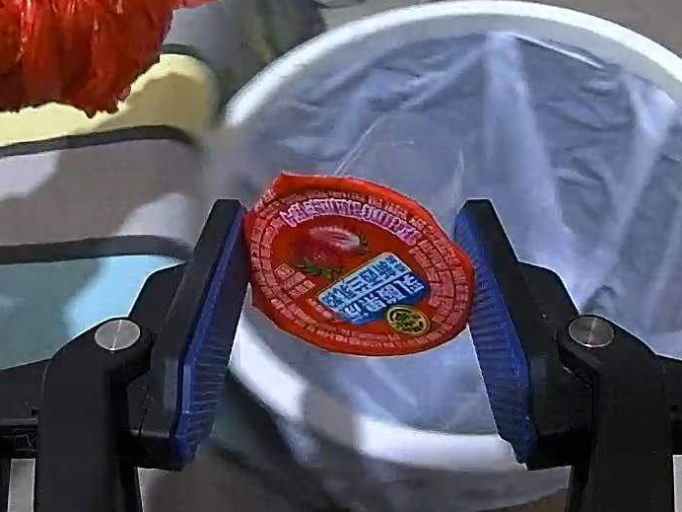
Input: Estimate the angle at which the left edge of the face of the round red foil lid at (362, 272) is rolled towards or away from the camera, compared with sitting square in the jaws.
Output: Away from the camera by 12 degrees.
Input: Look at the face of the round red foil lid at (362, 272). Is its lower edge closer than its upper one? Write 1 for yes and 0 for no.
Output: 0
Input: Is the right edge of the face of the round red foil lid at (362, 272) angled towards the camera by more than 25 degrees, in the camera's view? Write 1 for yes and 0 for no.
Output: 0
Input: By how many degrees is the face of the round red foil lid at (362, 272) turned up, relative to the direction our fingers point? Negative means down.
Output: -7
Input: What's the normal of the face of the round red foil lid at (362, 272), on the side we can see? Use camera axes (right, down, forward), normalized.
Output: x=-0.21, y=0.63, z=-0.75
